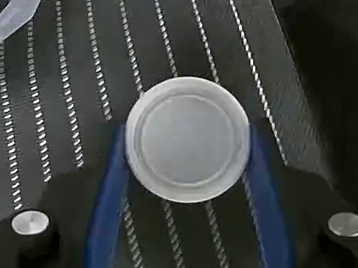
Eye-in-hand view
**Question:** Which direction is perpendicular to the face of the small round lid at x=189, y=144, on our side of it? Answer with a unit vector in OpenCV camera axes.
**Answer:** (-0.21, 0.07, -0.98)

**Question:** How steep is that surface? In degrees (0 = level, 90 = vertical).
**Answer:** 18°.

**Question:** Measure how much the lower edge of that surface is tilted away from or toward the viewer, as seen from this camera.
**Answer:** 5° away from the viewer.

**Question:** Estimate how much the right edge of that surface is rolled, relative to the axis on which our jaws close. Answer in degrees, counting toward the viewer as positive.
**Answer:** 12

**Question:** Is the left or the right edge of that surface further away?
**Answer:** The left edge.

